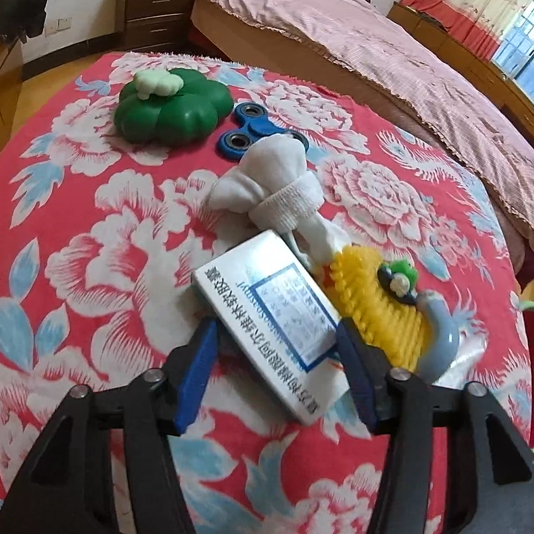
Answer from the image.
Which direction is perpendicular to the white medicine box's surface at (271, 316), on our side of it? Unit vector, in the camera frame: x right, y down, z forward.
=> x=0.24, y=-0.36, z=-0.90
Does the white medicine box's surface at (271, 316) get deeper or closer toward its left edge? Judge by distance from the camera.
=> Closer
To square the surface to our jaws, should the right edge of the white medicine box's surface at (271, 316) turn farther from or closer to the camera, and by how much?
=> Turn it closer to the camera by 16 degrees
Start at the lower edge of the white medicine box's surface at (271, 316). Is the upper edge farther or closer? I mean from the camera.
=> Farther
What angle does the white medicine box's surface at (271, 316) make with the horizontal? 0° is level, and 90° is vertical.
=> 3 degrees
